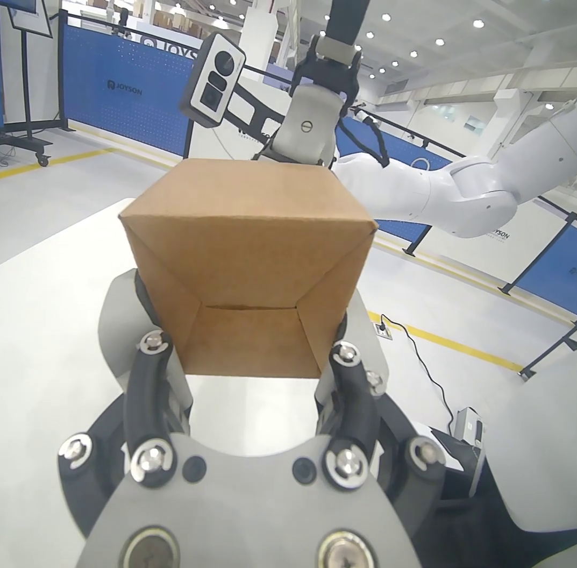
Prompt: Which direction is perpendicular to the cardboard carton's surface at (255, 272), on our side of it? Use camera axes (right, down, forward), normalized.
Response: (0.08, 0.61, -0.79)

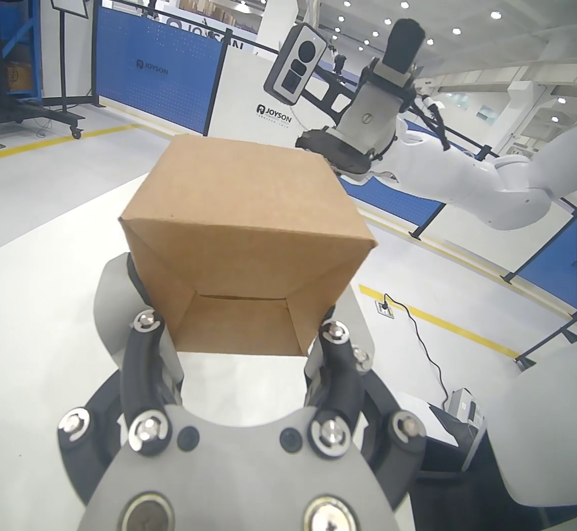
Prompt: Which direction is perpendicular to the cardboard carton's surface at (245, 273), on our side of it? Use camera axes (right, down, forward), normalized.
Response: (0.10, 0.71, -0.70)

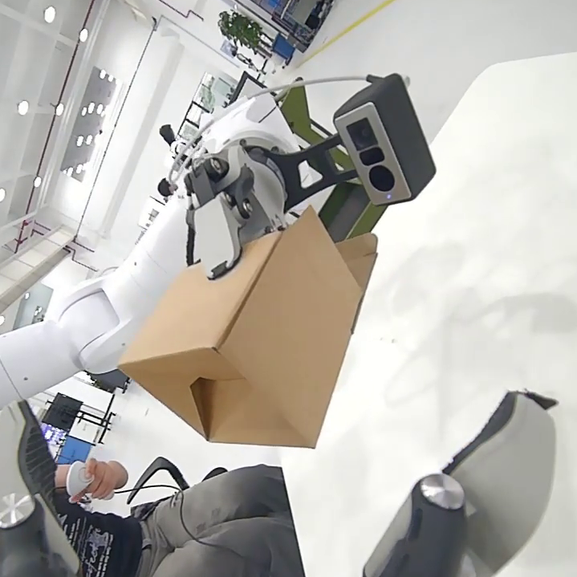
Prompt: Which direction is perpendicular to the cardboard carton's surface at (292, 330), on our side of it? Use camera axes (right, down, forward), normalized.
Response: (0.75, -0.24, -0.61)

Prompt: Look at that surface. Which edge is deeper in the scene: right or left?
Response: right

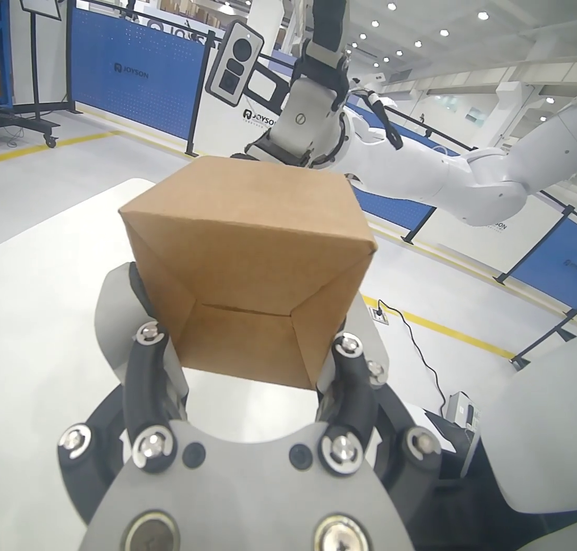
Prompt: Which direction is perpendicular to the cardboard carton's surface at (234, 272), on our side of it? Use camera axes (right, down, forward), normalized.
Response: (-0.01, 0.66, -0.75)

